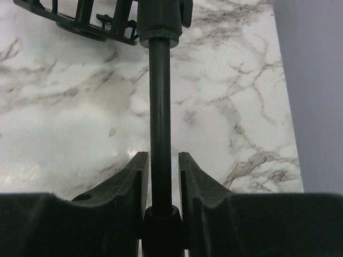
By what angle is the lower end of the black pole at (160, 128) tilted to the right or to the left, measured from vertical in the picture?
2° right

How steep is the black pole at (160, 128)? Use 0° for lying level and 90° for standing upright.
7°

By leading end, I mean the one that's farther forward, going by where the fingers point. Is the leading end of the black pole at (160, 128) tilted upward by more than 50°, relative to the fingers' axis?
no

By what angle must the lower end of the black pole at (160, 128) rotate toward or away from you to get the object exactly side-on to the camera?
turn it 1° toward me

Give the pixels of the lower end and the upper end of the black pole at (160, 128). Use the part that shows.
(163, 217) and (158, 38)

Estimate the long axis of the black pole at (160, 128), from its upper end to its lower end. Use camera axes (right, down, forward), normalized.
[0.03, 1.00, 0.02]

